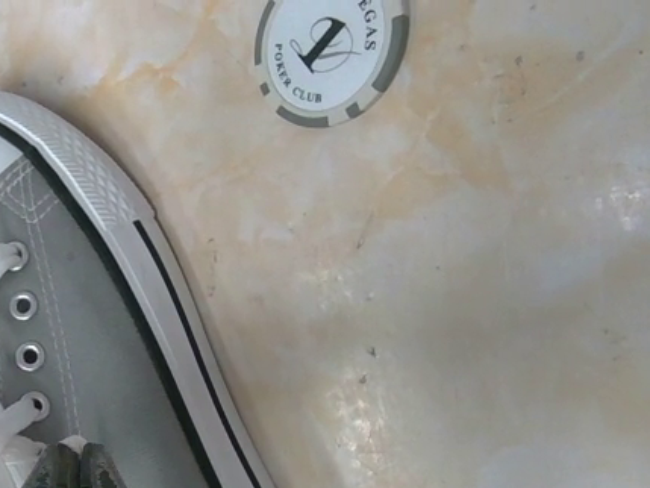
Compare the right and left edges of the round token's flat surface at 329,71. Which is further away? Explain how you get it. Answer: Normal (right, down, forward): (-0.48, 0.12, -0.87)
Result: The left edge
